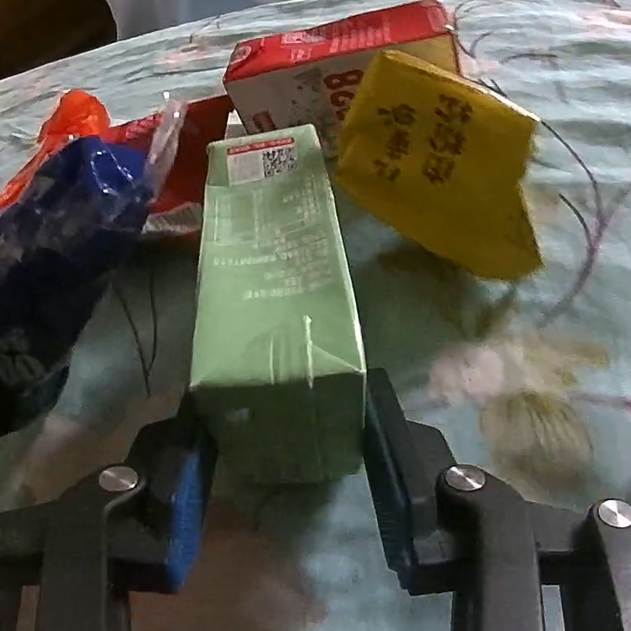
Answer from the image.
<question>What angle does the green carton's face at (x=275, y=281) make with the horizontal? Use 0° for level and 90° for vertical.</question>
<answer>10 degrees</answer>
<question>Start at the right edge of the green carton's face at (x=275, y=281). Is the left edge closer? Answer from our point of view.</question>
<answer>no</answer>
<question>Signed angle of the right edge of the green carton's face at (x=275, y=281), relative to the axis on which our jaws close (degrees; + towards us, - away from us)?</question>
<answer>11</answer>
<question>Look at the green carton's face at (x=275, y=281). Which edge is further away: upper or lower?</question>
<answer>the upper edge</answer>
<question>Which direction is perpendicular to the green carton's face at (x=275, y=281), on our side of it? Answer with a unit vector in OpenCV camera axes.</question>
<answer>x=-0.14, y=-0.59, z=-0.79</answer>
